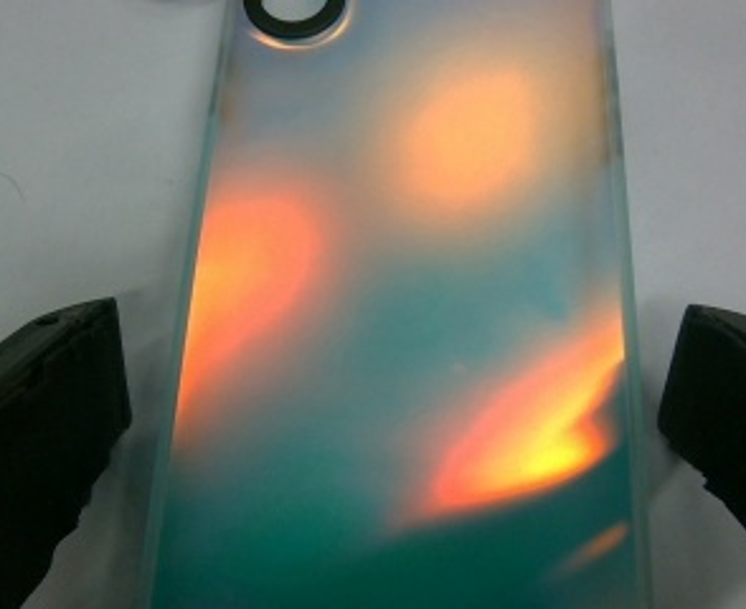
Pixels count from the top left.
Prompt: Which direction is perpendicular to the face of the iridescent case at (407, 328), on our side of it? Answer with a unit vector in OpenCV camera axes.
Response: x=0.04, y=-0.26, z=-0.96

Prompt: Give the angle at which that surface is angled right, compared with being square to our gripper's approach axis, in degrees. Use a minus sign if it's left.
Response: -1

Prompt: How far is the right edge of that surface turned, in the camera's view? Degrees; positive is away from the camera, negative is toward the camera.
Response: 6

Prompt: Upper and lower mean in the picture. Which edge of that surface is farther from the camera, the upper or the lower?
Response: the upper edge

